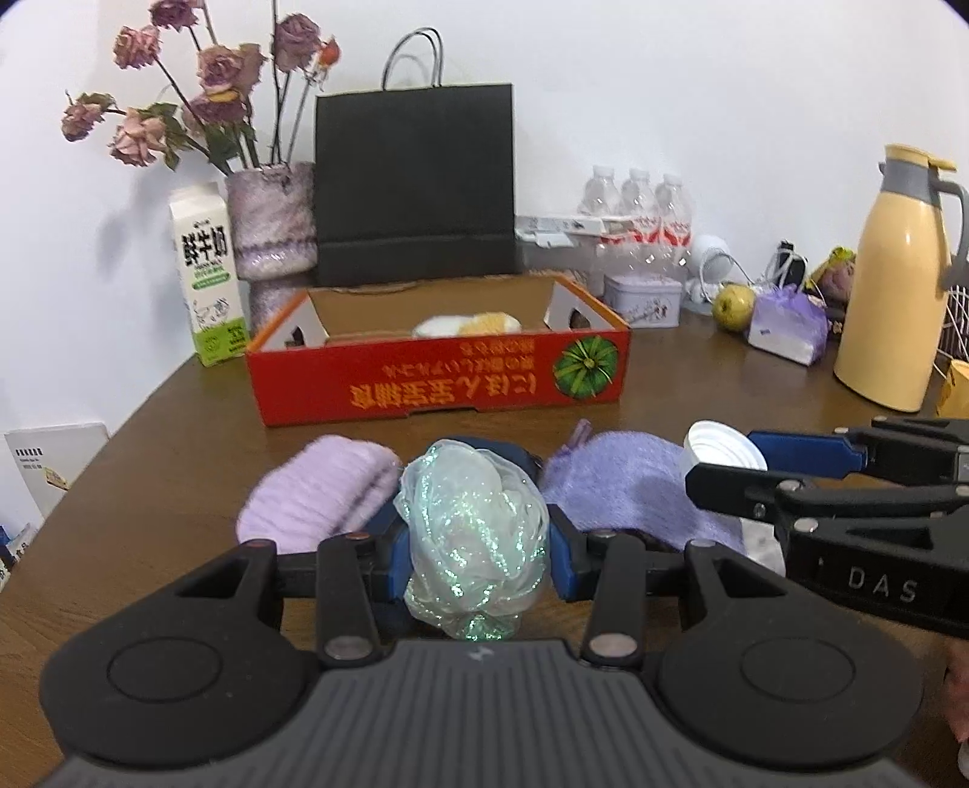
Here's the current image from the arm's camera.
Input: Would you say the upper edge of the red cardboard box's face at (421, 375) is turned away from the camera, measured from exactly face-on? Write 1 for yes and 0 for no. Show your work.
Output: Normal (right, down, forward): [0.13, 0.48, -0.87]
Result: 0
